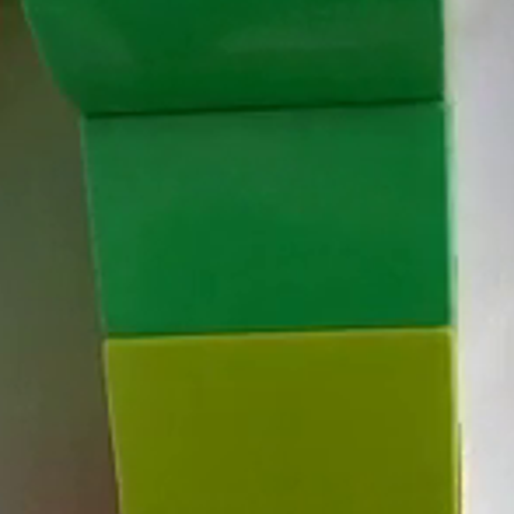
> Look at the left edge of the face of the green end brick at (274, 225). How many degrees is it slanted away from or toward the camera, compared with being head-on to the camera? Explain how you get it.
Normal (right, down, forward): [-0.12, 0.09, -0.99]
Result: 6 degrees away from the camera
